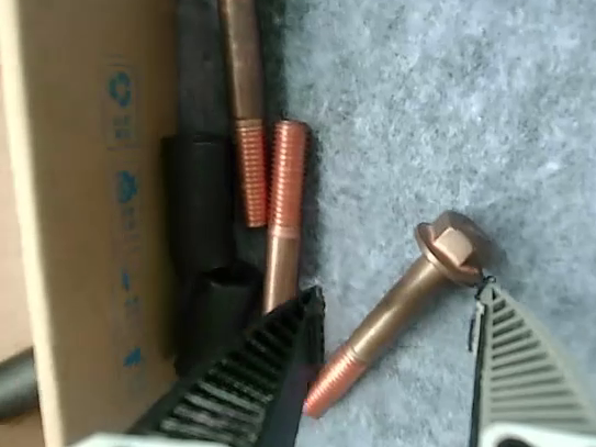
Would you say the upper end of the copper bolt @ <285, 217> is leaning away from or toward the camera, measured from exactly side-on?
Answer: toward
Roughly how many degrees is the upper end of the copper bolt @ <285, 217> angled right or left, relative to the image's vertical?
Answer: right by 3°
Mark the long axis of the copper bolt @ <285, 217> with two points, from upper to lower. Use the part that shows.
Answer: <290, 120> and <280, 313>
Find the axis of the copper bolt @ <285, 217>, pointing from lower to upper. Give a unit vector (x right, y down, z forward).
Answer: x=0.06, y=-0.97, z=-0.23
